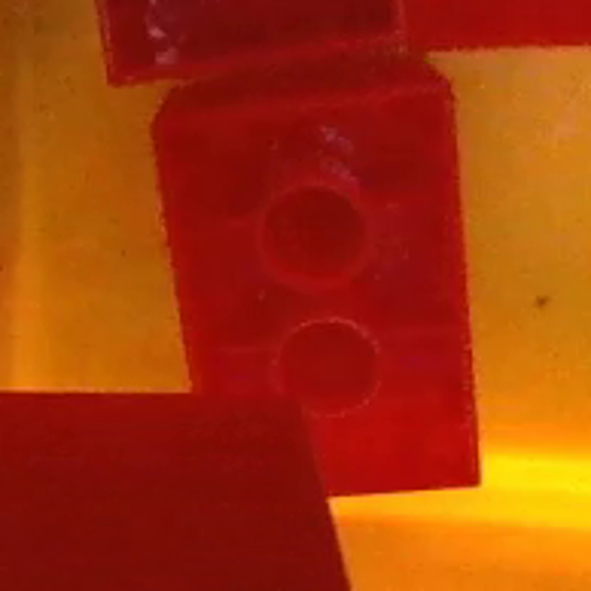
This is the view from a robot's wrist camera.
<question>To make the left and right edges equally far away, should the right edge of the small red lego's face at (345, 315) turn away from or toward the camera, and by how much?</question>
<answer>turn it toward the camera by 8°</answer>
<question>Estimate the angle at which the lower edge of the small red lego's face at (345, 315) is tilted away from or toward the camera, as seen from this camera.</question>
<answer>away by 21°</answer>
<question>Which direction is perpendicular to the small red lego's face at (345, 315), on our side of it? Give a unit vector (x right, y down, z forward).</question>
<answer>(0.09, 0.34, -0.94)</answer>
